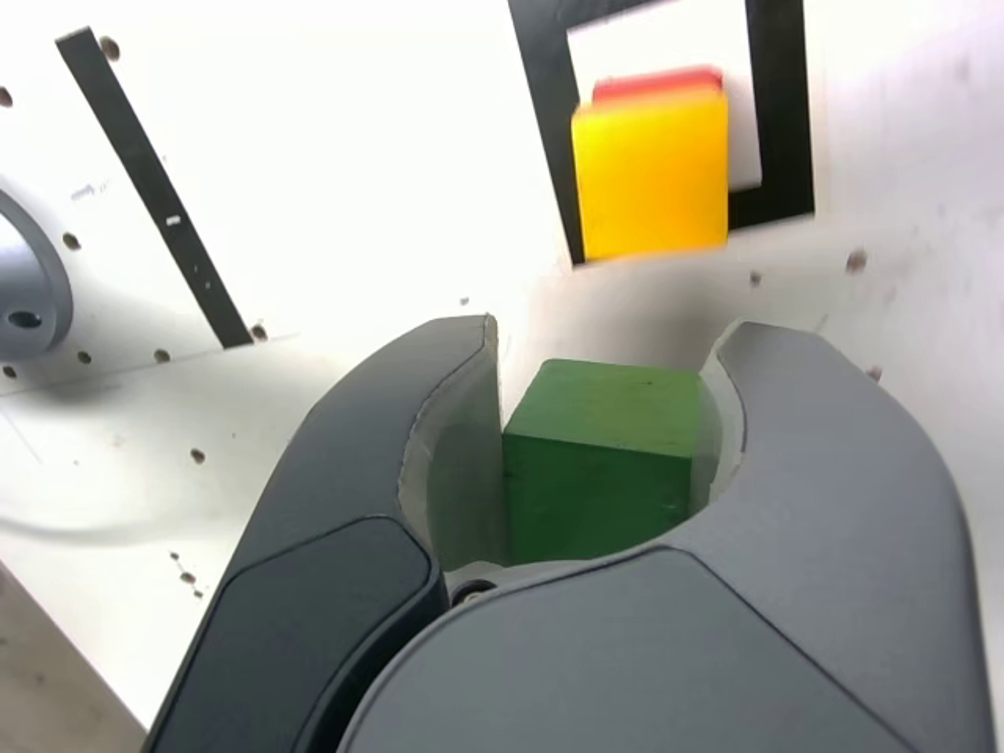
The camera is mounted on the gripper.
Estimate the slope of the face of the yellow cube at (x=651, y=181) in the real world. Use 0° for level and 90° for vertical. 2 deg
